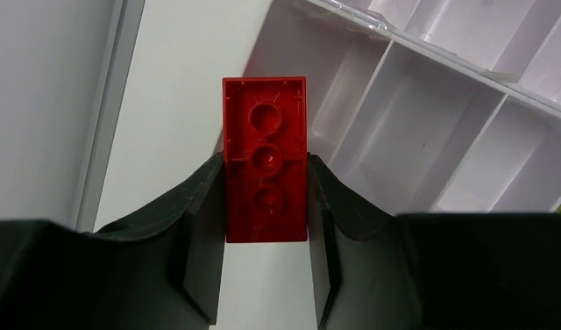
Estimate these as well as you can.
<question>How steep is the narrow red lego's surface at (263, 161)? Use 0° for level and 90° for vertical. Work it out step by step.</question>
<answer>Normal (right, down, forward): [0.02, 0.11, -0.99]
Up: [-0.43, 0.24, -0.87]
Result: 28°</answer>
